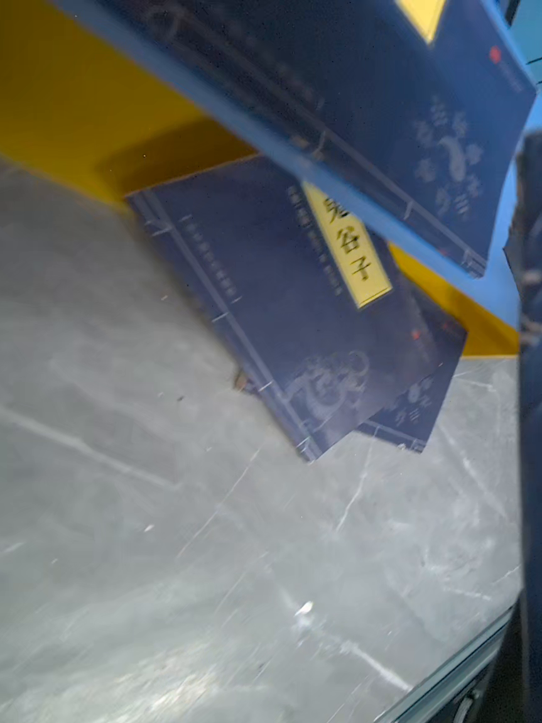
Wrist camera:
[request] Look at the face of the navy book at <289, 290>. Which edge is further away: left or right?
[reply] right
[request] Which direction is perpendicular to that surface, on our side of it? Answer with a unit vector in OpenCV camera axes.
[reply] [0.41, 0.17, -0.90]
